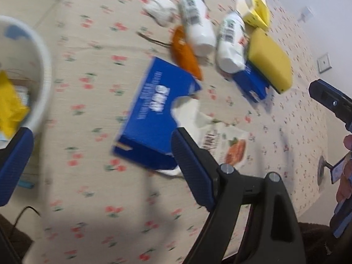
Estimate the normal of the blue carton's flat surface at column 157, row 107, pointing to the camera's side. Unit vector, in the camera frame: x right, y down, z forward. [0.44, -0.20, -0.88]
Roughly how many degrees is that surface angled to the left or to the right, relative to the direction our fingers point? To the right by 5°.
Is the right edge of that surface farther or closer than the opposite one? Farther.
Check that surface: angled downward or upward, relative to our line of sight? Upward.
